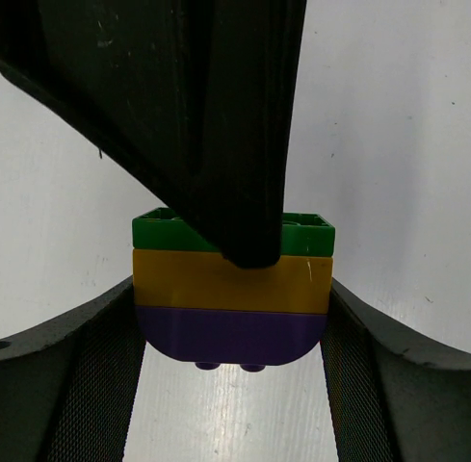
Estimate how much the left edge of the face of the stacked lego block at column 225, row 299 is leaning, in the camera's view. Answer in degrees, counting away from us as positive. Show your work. Normal (right, down, forward): (-0.05, 0.15, -0.99)
Result: 5
